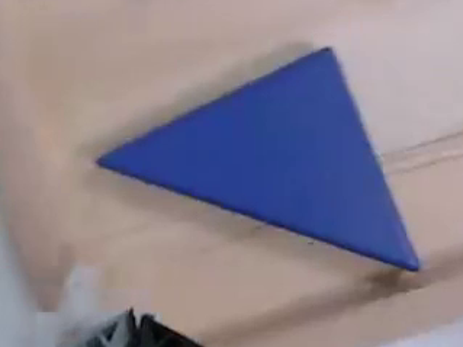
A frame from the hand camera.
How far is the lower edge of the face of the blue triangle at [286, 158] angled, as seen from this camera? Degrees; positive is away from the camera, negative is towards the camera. 5
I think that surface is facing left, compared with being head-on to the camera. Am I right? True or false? false
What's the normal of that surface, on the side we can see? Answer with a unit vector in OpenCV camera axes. [0.08, 0.11, -0.99]
